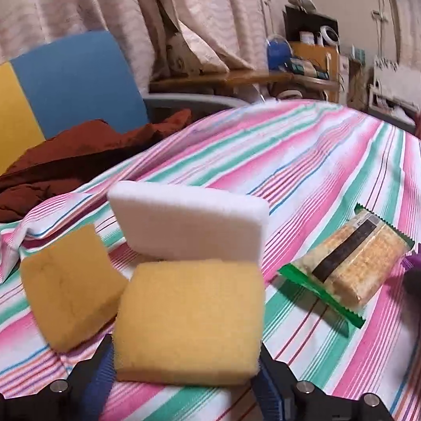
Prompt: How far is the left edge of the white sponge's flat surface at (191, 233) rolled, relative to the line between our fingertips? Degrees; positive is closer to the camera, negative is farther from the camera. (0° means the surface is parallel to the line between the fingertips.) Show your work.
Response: Normal (right, down, forward): [-0.34, 0.59, -0.74]
Line between the fingertips: [0.99, 0.03, 0.13]
Result: -25

